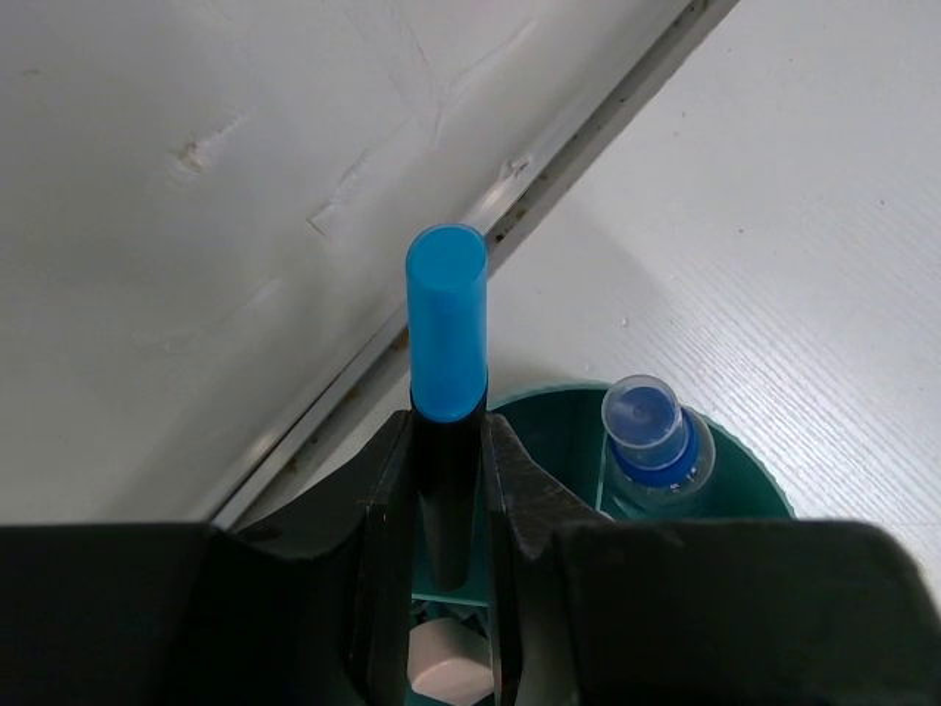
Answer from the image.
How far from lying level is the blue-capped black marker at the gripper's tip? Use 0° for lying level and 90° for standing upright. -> 40°
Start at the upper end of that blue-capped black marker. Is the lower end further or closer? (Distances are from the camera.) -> further
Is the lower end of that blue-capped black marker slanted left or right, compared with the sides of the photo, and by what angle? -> 0°
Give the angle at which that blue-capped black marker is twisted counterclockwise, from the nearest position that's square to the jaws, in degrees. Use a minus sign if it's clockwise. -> -2
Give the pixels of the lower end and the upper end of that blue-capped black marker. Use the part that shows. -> (448,590) and (448,225)
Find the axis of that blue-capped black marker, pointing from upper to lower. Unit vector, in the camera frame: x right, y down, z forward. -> x=-0.03, y=0.76, z=0.65
